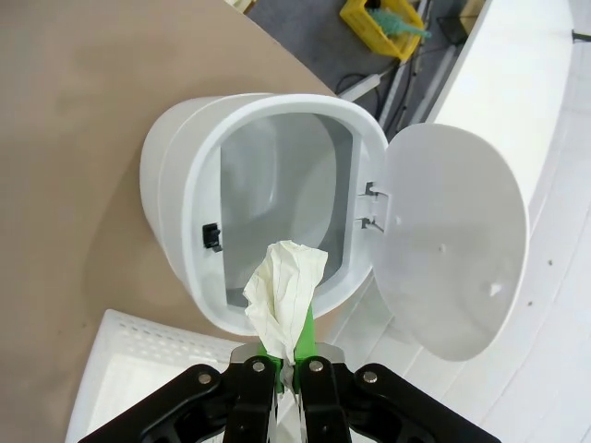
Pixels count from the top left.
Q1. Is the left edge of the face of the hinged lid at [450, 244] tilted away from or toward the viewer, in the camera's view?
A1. Away from the viewer.

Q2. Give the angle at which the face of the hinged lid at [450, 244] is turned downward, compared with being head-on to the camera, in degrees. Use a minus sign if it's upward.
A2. 3

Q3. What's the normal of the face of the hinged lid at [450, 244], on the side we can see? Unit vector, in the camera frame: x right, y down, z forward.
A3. x=-0.95, y=0.01, z=-0.30

